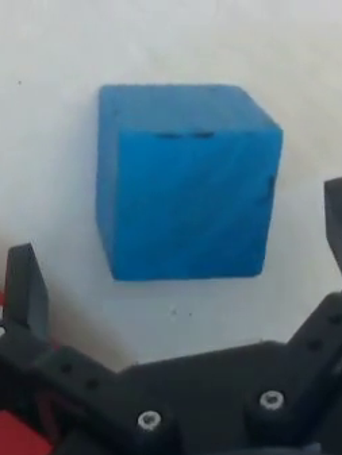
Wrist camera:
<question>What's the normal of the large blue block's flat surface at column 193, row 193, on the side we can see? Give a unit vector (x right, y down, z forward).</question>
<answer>[0.17, 0.41, -0.90]</answer>
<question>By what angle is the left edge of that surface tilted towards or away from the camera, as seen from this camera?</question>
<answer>Towards the camera by 12°.</answer>
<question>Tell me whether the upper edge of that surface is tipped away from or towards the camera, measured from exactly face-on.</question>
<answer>Towards the camera.</answer>
